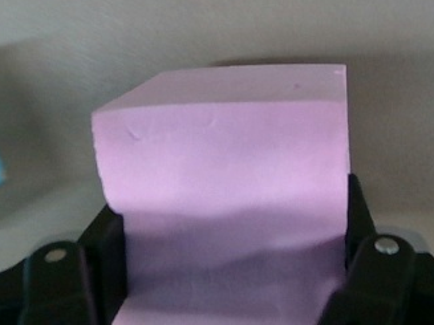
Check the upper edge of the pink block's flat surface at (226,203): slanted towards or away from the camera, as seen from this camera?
Towards the camera.
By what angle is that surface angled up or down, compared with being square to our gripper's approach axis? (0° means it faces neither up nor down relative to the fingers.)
0°.
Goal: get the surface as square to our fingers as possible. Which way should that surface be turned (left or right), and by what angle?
Turn it right by 5°.
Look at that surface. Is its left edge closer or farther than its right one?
Farther.
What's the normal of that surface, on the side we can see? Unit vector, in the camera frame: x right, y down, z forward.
x=-0.18, y=0.39, z=-0.90
